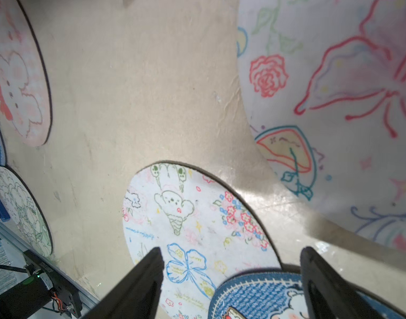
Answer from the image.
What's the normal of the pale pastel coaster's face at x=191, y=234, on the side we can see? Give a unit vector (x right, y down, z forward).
x=-0.55, y=0.29, z=-0.78
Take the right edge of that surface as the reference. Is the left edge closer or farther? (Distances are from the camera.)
farther
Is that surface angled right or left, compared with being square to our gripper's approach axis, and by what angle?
left by 25°
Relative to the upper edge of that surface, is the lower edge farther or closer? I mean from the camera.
farther
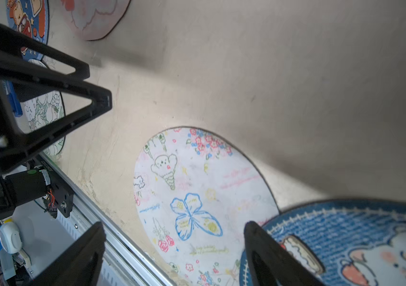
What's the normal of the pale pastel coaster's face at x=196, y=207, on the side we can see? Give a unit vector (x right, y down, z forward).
x=-0.37, y=0.19, z=-0.91
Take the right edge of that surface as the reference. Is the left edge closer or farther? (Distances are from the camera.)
farther
